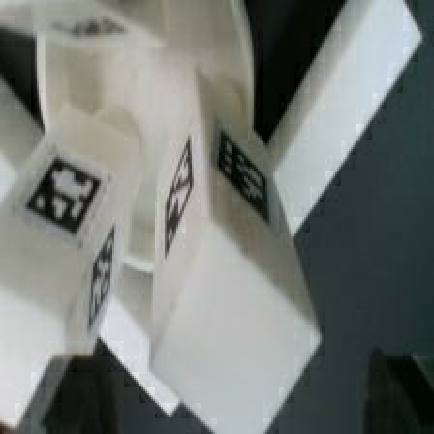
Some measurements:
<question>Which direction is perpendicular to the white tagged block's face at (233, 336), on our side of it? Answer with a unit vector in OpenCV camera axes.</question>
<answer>[-0.09, 0.43, -0.90]</answer>
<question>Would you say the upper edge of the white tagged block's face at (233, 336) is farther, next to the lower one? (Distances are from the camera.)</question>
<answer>No</answer>
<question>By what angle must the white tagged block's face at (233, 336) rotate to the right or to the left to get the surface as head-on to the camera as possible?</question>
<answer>Turn it right by 4 degrees</answer>
